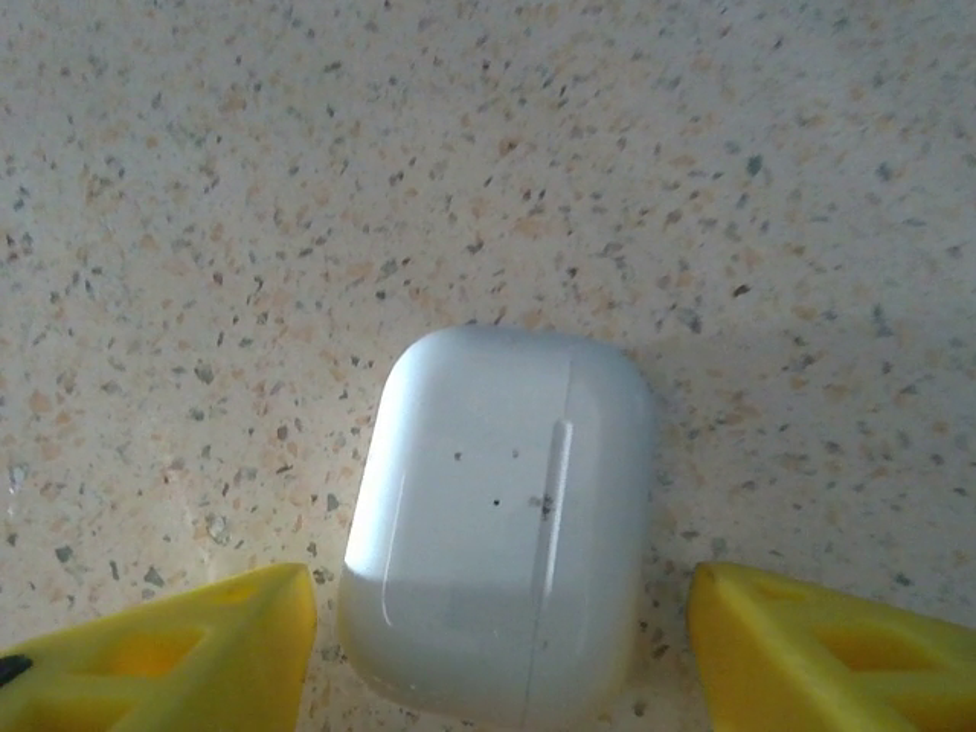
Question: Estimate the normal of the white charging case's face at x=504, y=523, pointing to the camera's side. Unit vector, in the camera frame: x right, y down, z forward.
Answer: [-0.04, -0.33, -0.94]

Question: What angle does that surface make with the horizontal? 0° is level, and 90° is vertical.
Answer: 1 deg.

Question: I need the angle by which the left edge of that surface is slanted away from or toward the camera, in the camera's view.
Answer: Away from the camera by 1 deg.

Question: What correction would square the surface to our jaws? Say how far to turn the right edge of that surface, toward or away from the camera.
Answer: Turn it away from the camera by 1 deg.

